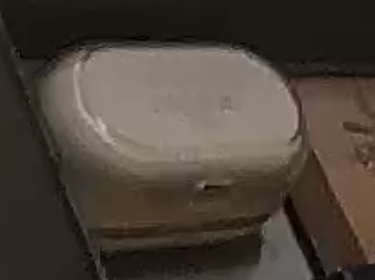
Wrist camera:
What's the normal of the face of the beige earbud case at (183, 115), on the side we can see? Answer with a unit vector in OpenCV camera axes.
x=0.50, y=-0.54, z=-0.68
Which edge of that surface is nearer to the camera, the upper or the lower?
The lower edge
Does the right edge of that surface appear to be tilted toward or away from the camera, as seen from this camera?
Away from the camera
